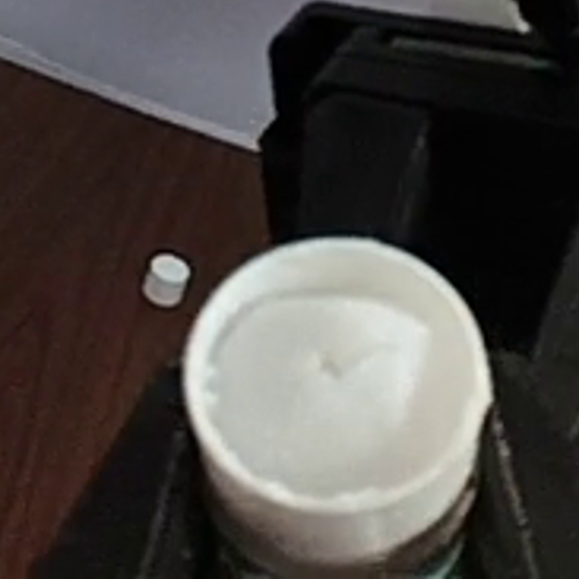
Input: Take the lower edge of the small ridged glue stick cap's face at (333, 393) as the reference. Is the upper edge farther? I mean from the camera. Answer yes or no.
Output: Yes
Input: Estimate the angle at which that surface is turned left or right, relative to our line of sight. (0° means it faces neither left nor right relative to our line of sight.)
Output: 5 degrees left
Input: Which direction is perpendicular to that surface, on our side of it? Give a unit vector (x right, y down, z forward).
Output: (-0.12, -0.29, -0.95)
